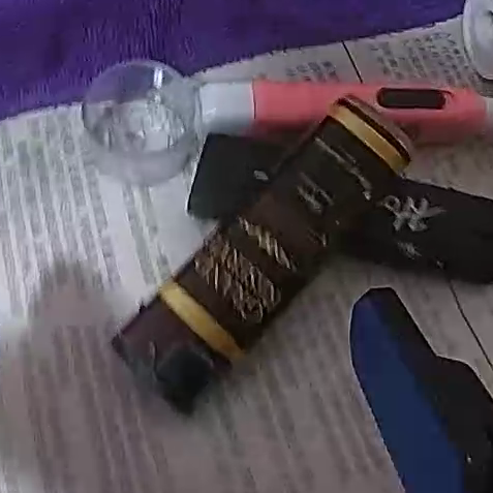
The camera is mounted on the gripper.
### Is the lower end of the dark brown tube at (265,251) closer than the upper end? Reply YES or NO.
YES

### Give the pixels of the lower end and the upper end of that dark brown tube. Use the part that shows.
(145,382) and (379,115)

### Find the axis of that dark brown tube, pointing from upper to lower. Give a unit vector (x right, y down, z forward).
(-0.65, 0.74, -0.18)

